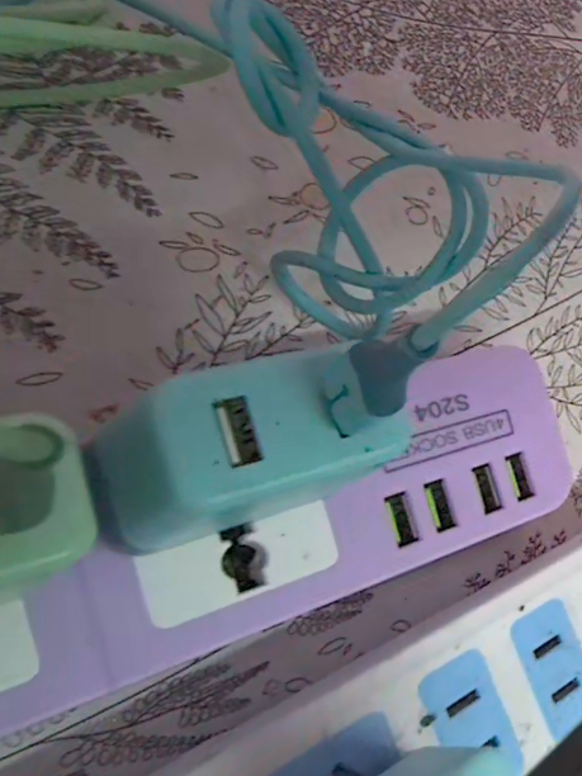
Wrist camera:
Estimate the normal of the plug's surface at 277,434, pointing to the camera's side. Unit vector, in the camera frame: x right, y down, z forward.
(0.25, -0.24, -0.94)
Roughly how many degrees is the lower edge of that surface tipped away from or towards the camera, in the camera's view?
towards by 12 degrees
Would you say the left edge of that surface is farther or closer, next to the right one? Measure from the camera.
closer
